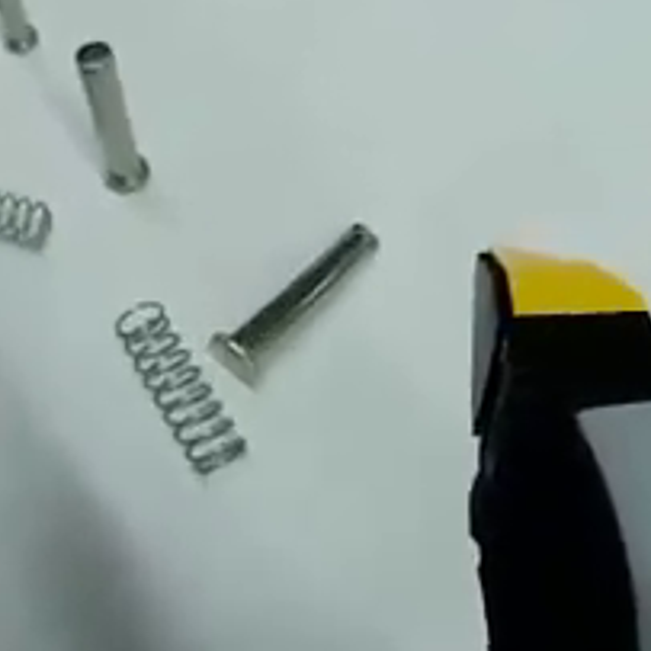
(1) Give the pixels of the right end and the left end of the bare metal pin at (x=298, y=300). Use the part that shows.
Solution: (x=368, y=230) and (x=224, y=366)
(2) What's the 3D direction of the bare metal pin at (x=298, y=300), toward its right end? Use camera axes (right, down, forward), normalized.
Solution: (0.65, -0.68, 0.34)
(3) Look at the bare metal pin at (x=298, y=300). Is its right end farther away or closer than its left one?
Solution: Farther away
